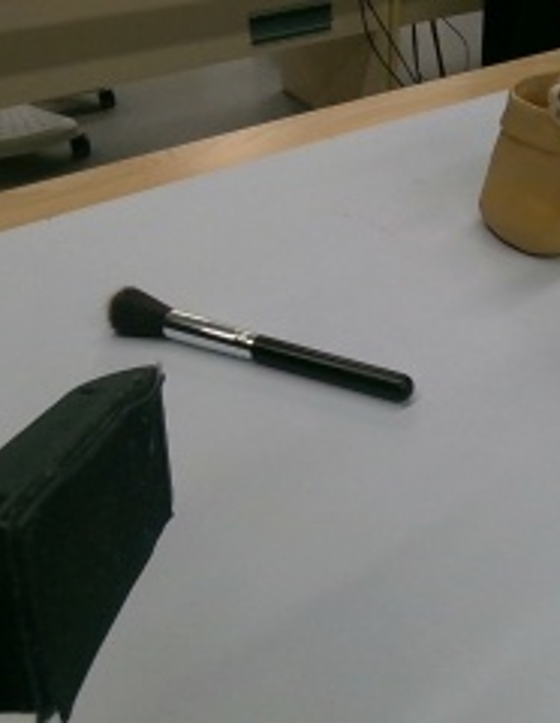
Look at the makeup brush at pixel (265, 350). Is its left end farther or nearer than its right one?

farther

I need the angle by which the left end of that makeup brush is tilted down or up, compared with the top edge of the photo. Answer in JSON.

{"direction": "up", "degrees": 16}

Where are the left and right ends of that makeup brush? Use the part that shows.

(109, 305) and (411, 391)

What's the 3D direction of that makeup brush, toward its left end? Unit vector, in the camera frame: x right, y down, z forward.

(-0.89, -0.26, 0.36)

